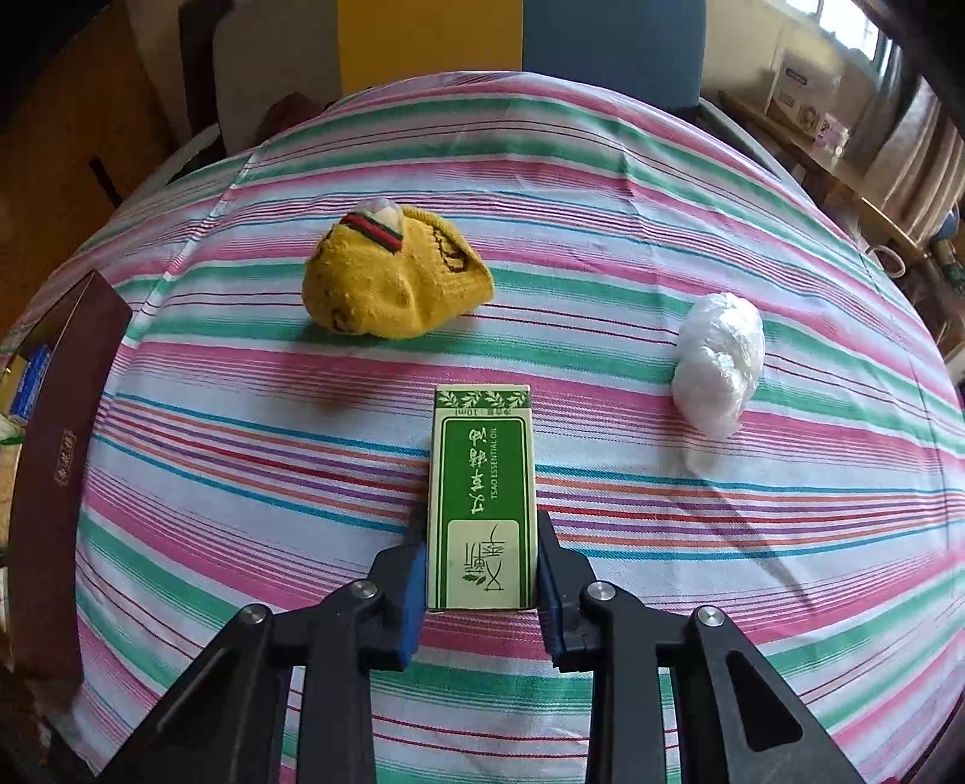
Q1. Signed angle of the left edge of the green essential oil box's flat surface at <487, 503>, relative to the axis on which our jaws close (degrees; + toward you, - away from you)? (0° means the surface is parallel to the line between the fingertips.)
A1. 0

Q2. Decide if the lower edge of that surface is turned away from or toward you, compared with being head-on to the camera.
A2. Toward.

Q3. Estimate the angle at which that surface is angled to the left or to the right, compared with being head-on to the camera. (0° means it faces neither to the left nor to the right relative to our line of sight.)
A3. Right by 1 deg.

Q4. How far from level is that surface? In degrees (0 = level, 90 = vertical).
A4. 1 deg.

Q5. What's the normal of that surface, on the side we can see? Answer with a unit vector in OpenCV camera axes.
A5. [0.00, -0.50, -0.87]

